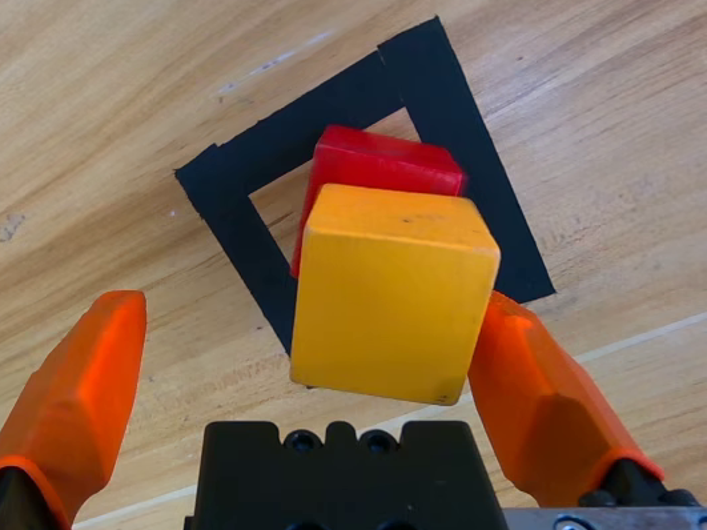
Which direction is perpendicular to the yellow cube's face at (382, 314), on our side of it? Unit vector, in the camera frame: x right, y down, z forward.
[-0.03, 0.35, -0.94]
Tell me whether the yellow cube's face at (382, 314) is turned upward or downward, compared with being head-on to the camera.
downward
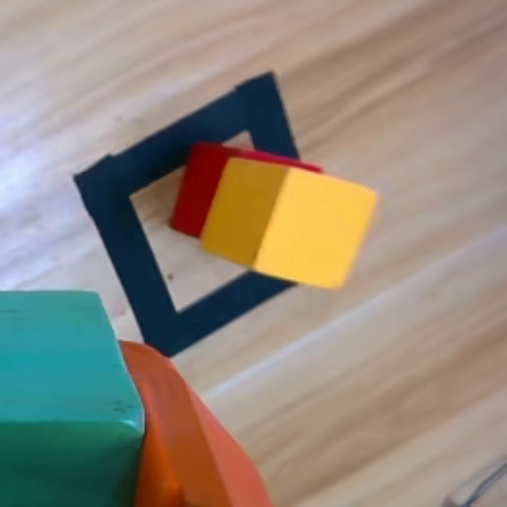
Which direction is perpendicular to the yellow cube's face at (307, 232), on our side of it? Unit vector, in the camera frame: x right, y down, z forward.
[0.50, 0.35, -0.79]
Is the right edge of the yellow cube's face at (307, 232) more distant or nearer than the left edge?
more distant
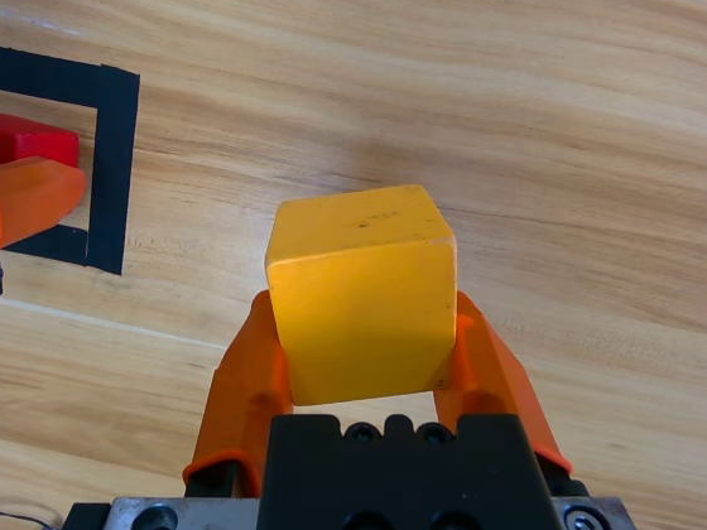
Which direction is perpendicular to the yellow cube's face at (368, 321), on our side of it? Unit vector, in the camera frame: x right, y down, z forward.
[0.04, 0.43, -0.90]
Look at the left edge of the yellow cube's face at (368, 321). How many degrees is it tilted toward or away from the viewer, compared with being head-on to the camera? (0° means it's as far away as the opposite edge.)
5° toward the viewer
